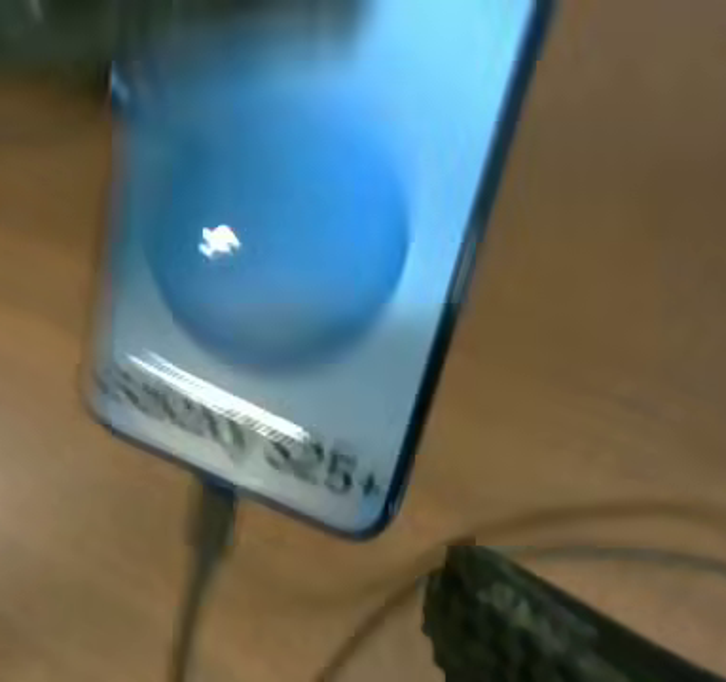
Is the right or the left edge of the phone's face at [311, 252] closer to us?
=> Right.
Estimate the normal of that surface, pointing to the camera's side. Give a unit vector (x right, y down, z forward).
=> (-0.26, 0.15, -0.95)
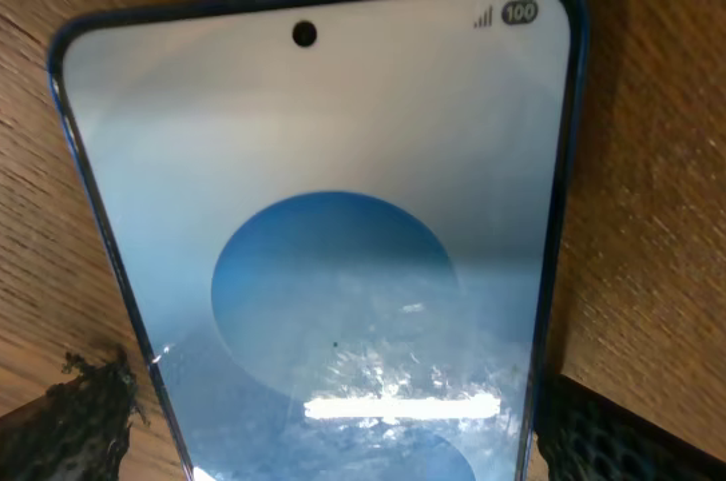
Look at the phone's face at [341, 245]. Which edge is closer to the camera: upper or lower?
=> Upper.
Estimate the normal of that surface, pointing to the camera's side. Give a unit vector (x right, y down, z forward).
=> (0.02, 0.41, -0.91)
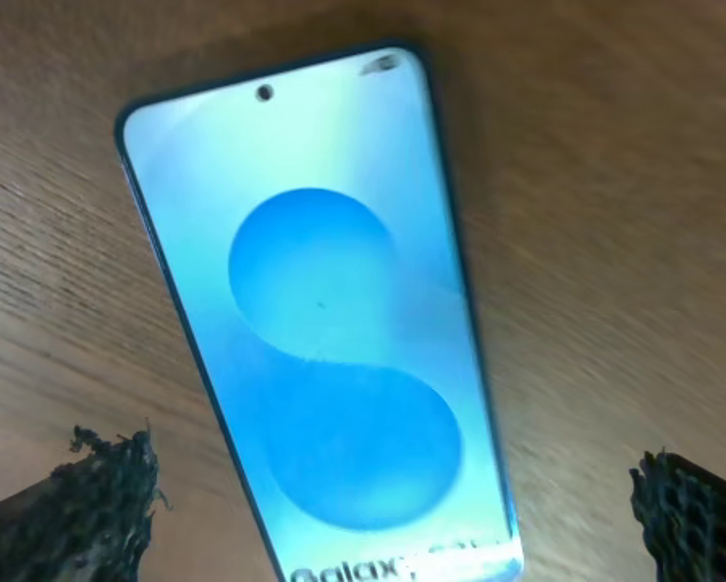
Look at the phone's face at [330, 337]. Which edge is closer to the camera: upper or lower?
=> Upper.
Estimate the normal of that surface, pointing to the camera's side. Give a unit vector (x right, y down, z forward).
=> (-0.07, 0.28, -0.96)
